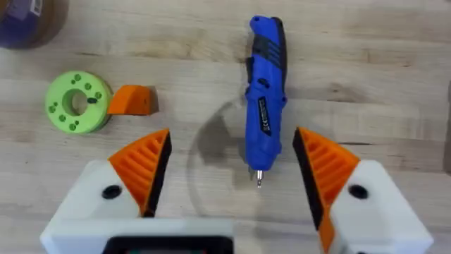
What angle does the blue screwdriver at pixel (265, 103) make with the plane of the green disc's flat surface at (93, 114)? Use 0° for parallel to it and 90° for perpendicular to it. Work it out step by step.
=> Ends: upper (271, 15); lower (259, 187)
Axis, lower to upper (right, down, forward): (0.07, -1.00, 0.01)
Other normal: (-0.05, 0.03, -1.00)
Result: 3°
